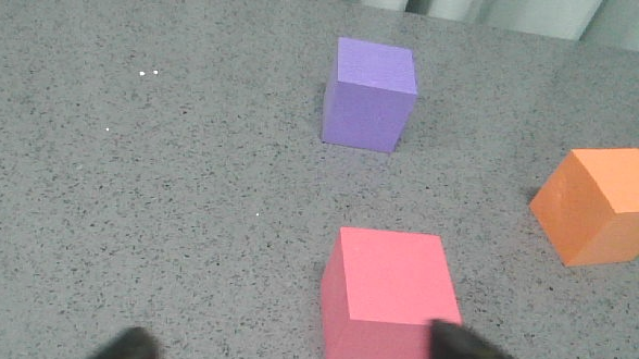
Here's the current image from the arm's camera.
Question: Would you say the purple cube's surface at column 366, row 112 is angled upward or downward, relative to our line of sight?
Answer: Down.

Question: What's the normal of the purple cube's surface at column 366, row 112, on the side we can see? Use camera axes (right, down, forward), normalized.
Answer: (-0.04, 0.70, -0.71)

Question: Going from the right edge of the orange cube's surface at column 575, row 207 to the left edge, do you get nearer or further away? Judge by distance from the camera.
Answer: Further away.

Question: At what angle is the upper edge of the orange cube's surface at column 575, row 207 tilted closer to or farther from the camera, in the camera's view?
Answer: 5° closer.

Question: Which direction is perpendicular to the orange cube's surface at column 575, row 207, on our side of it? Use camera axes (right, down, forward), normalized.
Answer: (-0.95, 0.05, -0.31)

